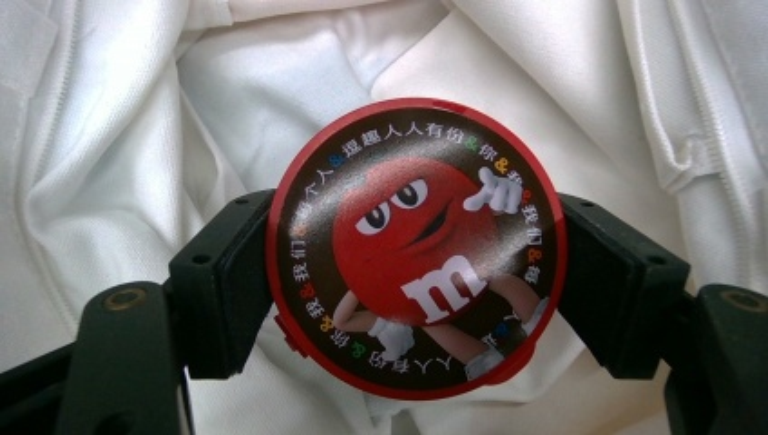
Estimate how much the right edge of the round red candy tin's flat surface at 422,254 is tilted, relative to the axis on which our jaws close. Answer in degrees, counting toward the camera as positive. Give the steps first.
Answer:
Normal (right, down, forward): [0.03, -0.11, -0.99]
Line between the fingertips: [1.00, 0.01, 0.00]
Result: -2
